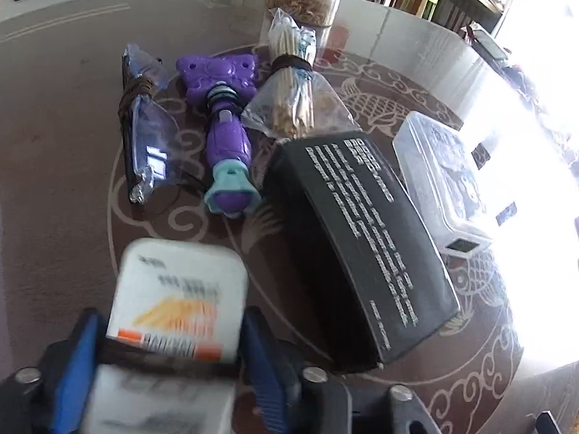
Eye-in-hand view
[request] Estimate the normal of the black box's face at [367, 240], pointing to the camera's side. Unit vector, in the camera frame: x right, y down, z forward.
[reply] x=0.32, y=-0.50, z=-0.81
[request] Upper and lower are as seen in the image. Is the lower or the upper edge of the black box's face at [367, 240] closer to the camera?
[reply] lower
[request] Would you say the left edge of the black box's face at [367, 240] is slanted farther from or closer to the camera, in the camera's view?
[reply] closer
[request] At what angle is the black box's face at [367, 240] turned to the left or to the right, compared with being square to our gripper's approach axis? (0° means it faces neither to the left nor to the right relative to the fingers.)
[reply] 3° left
